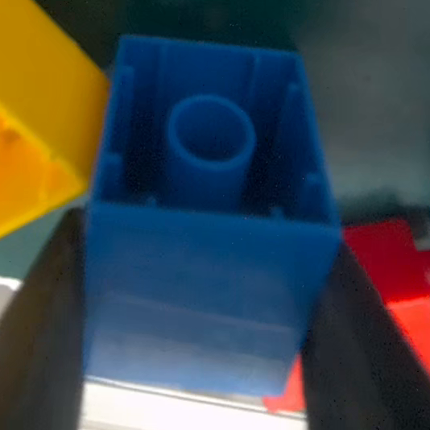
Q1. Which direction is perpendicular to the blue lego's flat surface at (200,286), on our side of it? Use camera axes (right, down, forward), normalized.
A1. x=0.03, y=0.78, z=-0.63

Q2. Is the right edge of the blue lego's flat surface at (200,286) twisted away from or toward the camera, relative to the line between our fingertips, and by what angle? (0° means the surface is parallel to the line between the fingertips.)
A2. Toward the camera by 1°.

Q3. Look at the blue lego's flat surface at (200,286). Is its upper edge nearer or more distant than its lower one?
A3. Nearer.

